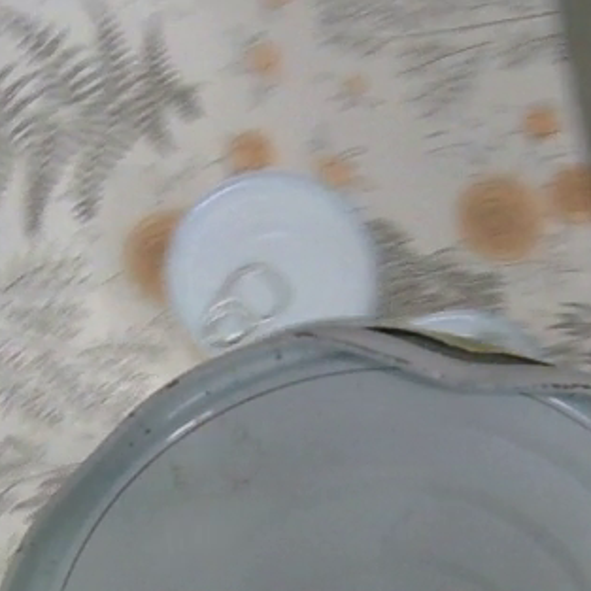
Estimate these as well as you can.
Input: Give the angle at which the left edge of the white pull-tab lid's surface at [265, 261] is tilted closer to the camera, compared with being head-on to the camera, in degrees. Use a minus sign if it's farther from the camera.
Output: 1
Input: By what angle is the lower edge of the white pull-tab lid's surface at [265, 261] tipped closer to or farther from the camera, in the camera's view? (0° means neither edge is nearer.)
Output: closer to the camera by 15°
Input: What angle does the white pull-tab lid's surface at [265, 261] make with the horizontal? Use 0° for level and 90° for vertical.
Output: 2°
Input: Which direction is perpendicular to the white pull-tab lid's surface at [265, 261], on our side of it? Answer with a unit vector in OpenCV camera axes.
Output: [0.05, -0.22, -0.97]
